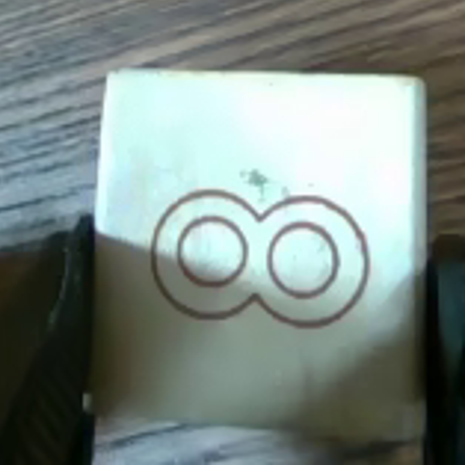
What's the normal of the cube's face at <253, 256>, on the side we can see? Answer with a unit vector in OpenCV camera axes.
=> x=-0.11, y=0.08, z=-0.99
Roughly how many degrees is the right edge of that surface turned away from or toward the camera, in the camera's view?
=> 5° toward the camera.
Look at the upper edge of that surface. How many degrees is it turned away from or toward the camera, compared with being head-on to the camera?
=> 6° toward the camera.
